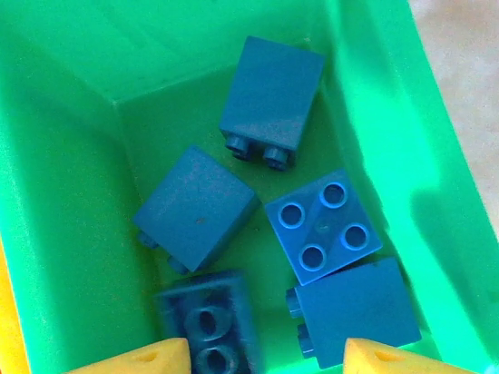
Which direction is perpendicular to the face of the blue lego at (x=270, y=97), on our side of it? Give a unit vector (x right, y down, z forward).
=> x=-0.13, y=-0.14, z=-0.98
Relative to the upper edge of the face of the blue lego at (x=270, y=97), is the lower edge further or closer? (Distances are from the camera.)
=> closer
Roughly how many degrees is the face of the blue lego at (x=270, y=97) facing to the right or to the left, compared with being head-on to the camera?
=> to the left by 5 deg
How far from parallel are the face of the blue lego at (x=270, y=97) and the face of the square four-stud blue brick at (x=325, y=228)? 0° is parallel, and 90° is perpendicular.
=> 1 deg
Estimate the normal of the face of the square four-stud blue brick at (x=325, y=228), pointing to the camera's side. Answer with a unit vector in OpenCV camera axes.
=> x=-0.14, y=-0.13, z=-0.98
